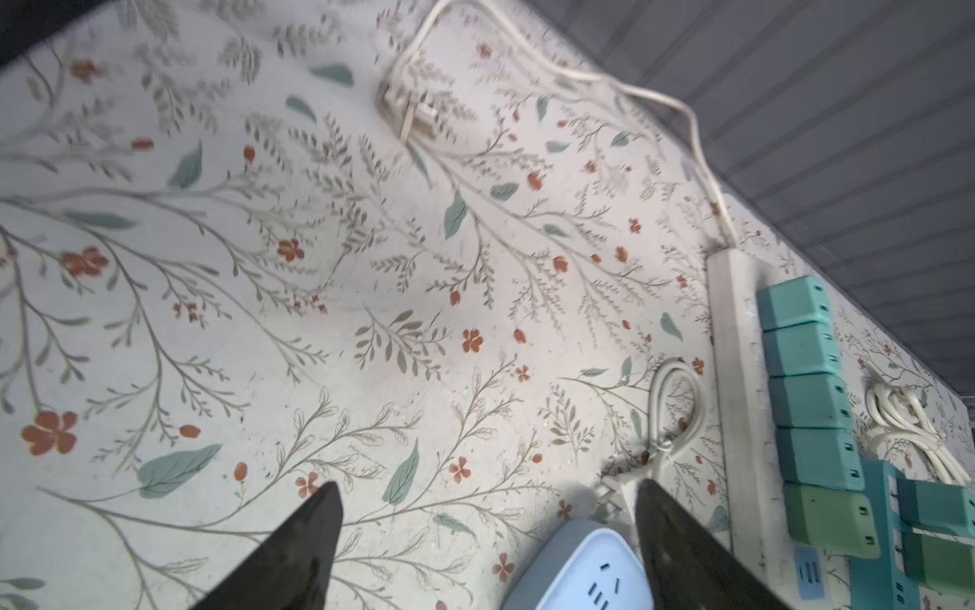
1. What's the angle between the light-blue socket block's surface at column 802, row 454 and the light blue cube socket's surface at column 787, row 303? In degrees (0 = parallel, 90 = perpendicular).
2 degrees
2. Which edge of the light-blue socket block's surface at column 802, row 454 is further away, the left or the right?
left
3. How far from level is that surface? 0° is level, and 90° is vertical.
89 degrees
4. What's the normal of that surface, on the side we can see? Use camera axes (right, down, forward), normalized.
(-0.91, -0.22, -0.36)
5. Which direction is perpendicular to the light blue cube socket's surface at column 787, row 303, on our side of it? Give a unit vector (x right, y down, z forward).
(-0.92, -0.20, -0.33)
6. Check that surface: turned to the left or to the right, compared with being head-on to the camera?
left
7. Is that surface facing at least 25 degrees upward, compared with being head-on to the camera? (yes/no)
no
